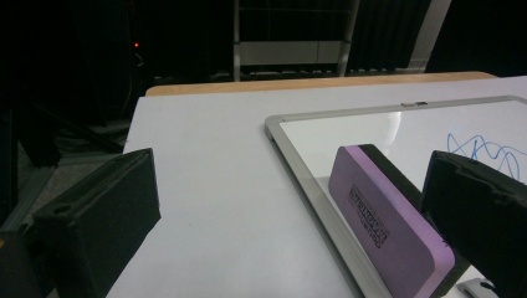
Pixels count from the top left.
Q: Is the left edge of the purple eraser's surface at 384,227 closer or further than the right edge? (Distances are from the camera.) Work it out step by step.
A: Normal (right, down, forward): [-0.96, 0.04, -0.27]
Result: further
